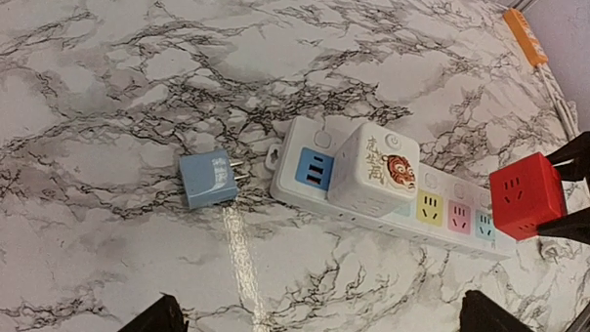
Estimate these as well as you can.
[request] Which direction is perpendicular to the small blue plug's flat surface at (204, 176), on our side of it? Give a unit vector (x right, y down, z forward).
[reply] (0.29, -0.38, -0.88)
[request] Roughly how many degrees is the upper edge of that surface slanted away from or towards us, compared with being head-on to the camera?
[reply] Away by 20°.
